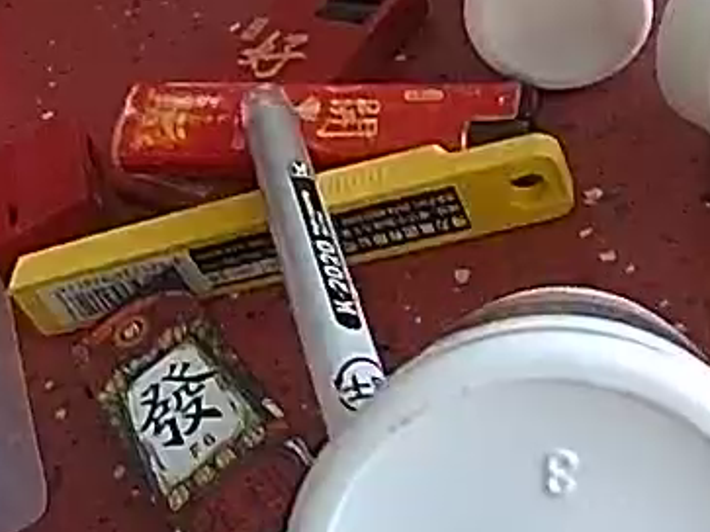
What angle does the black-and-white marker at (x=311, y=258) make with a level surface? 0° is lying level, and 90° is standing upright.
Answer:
8 deg
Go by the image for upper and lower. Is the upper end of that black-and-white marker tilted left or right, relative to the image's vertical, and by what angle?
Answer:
17 deg left
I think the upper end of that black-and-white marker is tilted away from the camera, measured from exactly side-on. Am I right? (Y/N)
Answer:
Y
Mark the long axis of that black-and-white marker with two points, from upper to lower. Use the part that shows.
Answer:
(x=261, y=85) and (x=365, y=431)
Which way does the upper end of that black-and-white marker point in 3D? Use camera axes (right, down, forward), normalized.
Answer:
x=-0.24, y=-0.73, z=0.64
